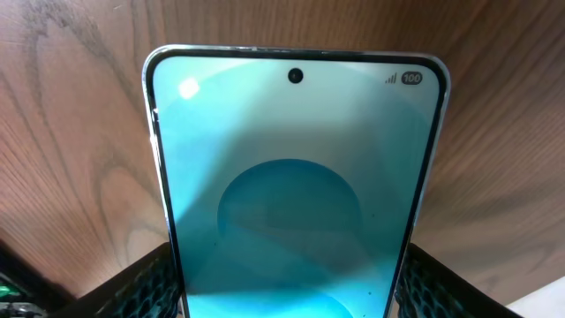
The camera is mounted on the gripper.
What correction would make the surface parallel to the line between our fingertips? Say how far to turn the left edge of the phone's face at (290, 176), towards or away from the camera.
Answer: Turn it towards the camera by 1°.
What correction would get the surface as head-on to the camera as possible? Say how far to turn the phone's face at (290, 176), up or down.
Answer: Turn it up by 27°.
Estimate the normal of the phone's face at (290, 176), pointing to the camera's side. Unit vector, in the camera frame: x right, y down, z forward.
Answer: [-0.03, 0.40, -0.92]
